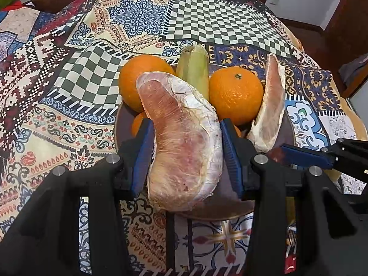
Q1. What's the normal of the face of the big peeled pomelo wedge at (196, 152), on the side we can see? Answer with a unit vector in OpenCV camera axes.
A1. (-0.19, -0.24, -0.95)

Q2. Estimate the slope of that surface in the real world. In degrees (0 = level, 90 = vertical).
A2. 23°

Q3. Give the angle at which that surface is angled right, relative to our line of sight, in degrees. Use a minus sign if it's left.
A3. -8

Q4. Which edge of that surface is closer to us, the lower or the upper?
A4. lower

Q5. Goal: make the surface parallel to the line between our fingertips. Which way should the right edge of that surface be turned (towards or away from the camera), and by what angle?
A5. turn it 11° away from the camera

